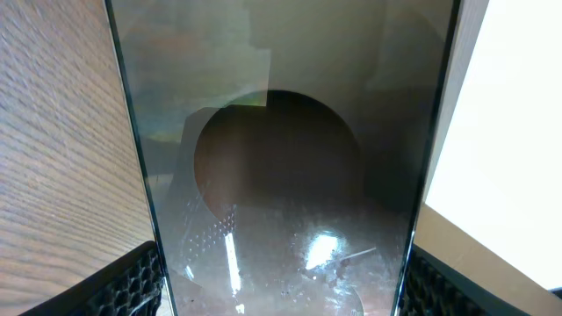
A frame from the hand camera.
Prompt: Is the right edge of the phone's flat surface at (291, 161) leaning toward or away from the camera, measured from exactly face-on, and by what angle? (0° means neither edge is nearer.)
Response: 3° toward the camera

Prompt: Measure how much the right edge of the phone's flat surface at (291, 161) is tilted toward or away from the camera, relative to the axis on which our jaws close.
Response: 4° toward the camera

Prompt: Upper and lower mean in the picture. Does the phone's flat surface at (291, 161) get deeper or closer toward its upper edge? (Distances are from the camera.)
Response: closer

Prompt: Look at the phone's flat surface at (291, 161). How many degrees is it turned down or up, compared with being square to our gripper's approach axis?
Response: 5° up

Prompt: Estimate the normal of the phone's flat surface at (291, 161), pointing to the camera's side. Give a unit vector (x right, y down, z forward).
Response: x=-0.08, y=0.35, z=-0.93

